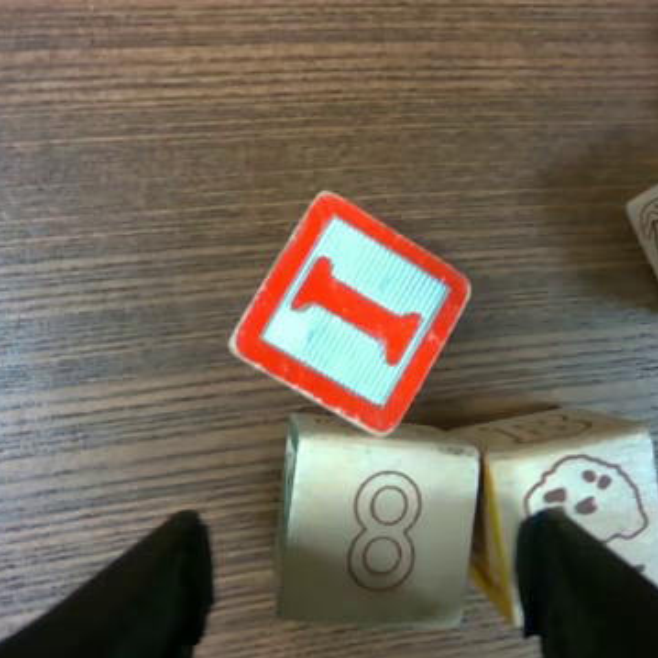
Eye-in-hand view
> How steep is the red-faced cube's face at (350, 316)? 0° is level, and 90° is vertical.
2°
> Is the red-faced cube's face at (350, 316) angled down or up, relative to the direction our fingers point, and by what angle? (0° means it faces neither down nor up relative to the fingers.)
25° up
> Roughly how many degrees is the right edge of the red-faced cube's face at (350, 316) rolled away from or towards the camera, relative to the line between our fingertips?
9° away
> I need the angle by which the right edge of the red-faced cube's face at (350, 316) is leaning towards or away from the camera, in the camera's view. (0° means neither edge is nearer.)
7° away
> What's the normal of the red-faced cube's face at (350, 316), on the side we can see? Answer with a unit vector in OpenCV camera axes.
[0.08, 0.01, -1.00]
